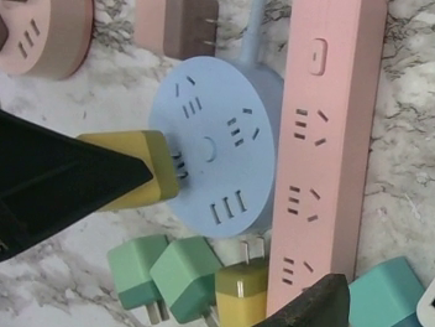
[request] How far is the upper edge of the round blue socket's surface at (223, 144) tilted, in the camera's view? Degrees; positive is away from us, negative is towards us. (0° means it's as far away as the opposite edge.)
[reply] -4
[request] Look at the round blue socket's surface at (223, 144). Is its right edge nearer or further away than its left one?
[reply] nearer
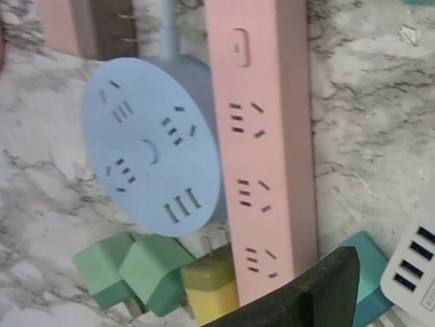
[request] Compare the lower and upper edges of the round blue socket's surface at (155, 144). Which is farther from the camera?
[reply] lower
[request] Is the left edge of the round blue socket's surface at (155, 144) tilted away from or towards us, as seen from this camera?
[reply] away
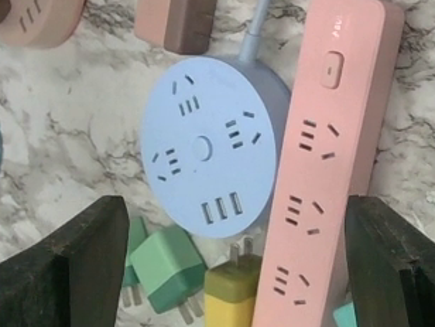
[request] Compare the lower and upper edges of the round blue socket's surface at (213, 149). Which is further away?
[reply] lower
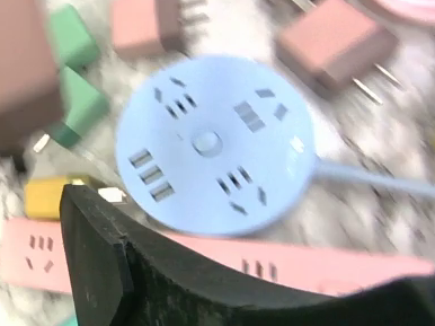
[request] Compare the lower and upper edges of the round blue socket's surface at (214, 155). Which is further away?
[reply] upper
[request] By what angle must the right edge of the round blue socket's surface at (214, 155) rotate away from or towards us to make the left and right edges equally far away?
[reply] turn it 5 degrees away from us
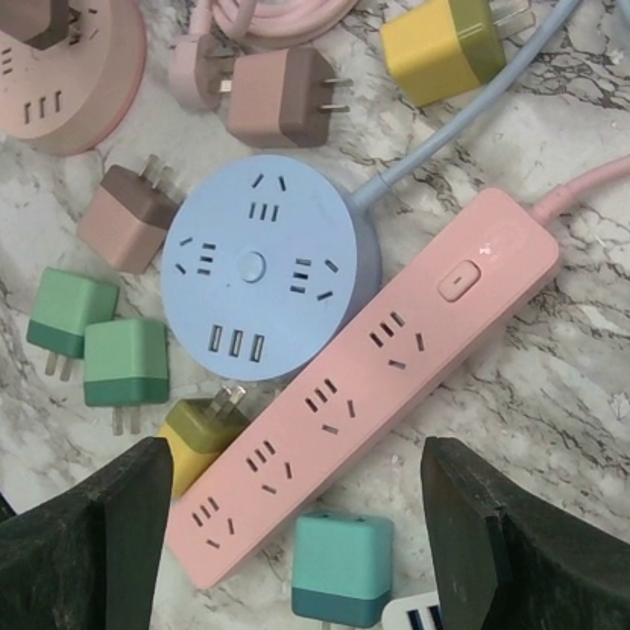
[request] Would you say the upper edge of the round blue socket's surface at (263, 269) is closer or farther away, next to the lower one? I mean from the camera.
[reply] farther away
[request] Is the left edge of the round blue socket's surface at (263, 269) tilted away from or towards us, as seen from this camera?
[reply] away
